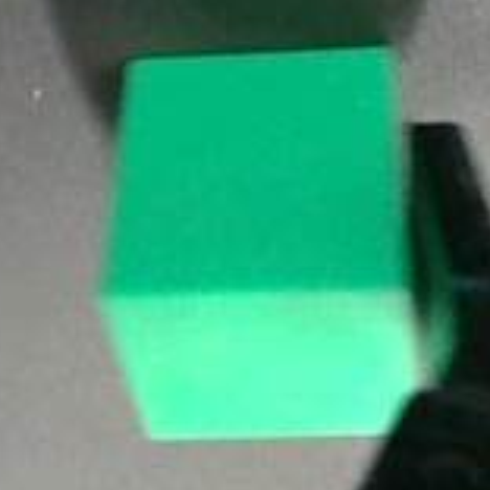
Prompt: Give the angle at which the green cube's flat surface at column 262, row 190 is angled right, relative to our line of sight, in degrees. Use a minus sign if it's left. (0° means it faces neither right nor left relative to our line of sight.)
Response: -4

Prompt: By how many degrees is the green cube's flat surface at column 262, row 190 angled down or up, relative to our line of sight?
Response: up by 29°

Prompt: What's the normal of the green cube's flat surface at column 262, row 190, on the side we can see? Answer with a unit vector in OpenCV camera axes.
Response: [-0.08, -0.45, -0.89]

